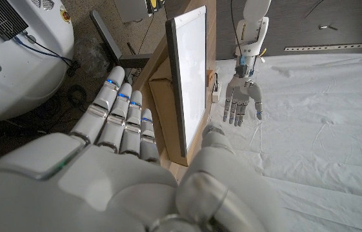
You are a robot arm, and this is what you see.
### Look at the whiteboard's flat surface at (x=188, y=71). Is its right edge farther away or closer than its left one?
Farther away.

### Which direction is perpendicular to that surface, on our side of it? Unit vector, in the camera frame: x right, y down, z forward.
x=0.93, y=0.14, z=-0.33

